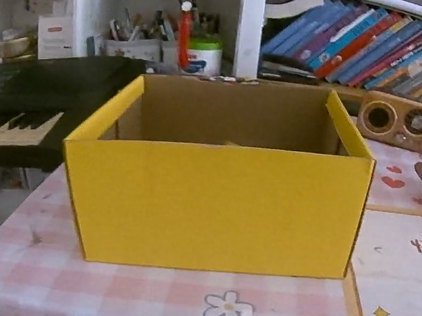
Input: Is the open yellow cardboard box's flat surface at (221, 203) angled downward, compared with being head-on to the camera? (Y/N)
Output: Y
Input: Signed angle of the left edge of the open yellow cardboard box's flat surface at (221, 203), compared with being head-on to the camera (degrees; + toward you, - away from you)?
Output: -6
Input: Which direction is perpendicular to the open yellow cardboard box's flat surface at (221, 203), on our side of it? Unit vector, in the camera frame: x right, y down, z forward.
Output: x=-0.12, y=0.42, z=-0.90
